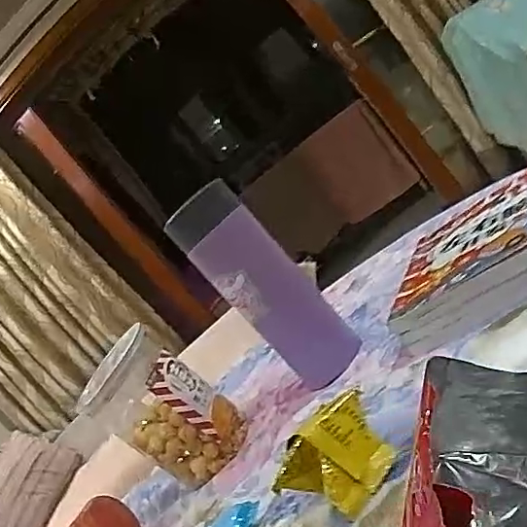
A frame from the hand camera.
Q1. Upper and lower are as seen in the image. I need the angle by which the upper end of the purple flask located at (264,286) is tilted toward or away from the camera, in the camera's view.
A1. Toward the camera by 6 degrees

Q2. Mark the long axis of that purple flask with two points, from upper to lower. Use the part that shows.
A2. (189,198) and (340,375)

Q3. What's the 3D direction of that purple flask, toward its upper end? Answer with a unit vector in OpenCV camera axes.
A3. [-0.65, -0.76, -0.08]

